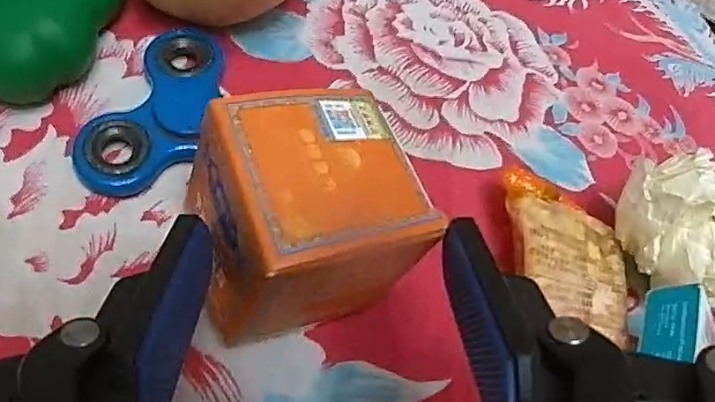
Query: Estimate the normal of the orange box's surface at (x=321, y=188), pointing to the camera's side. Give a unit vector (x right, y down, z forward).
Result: [0.29, -0.45, -0.84]
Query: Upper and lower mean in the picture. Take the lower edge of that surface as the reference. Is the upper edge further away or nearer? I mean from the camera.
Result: further away
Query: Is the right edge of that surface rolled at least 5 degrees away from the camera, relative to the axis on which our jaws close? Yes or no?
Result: yes
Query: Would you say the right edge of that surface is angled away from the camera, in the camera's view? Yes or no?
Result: yes
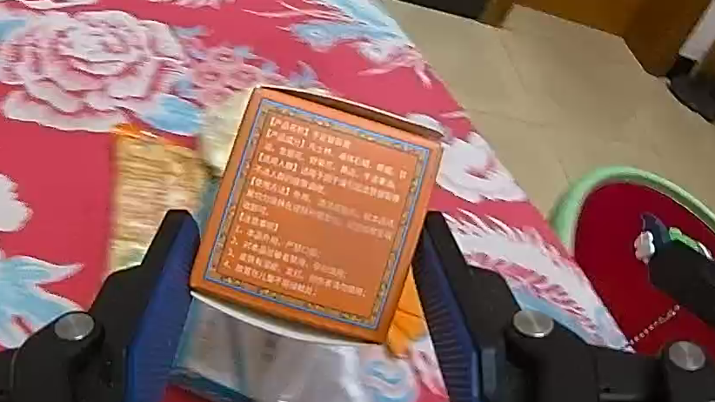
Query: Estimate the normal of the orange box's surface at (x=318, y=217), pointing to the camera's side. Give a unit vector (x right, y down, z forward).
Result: [0.13, -0.09, -0.99]
